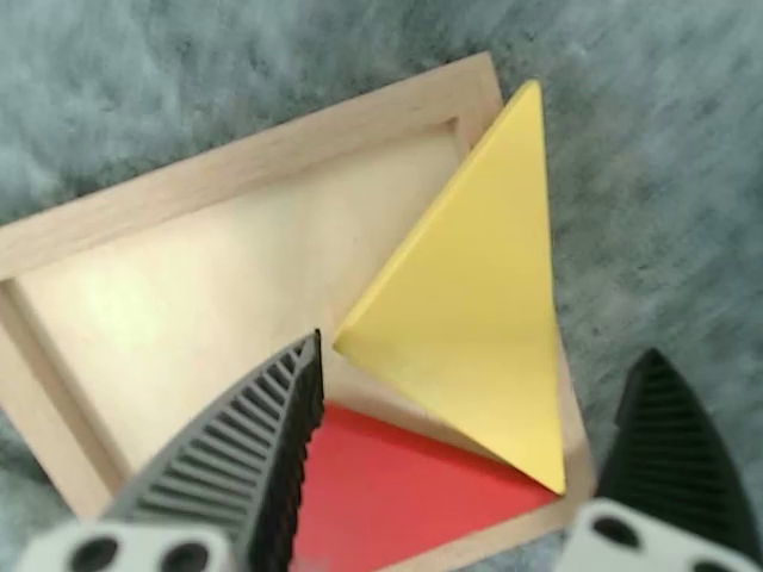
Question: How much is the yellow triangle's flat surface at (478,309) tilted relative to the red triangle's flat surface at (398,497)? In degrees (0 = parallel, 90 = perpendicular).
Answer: 2°.

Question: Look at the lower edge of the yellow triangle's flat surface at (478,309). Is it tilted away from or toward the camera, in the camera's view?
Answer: Away from the camera.

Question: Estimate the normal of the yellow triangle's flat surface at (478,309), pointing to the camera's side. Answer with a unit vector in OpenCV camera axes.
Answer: (0.05, 0.40, -0.92)

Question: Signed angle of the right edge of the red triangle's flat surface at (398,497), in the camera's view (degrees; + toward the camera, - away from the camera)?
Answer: -7

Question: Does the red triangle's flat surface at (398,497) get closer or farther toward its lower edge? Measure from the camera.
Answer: Farther.

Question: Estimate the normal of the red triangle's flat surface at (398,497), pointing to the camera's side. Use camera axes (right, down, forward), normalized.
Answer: (0.07, 0.36, -0.93)

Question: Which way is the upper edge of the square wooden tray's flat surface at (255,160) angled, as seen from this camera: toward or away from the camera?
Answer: Toward the camera.

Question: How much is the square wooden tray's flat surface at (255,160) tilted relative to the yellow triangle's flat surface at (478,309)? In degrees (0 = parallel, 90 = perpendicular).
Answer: 1°.

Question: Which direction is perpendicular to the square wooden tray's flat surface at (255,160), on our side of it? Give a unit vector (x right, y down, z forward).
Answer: (0.07, 0.40, -0.91)

